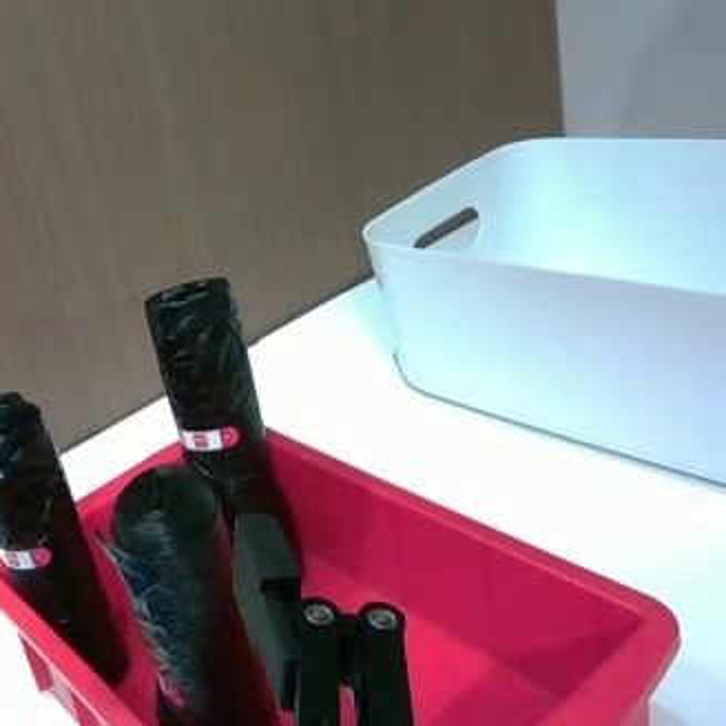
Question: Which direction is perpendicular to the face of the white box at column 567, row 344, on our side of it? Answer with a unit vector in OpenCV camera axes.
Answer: x=-0.62, y=0.55, z=-0.56

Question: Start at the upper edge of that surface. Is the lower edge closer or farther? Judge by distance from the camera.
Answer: Farther

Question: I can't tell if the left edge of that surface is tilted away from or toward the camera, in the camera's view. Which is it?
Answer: Away from the camera

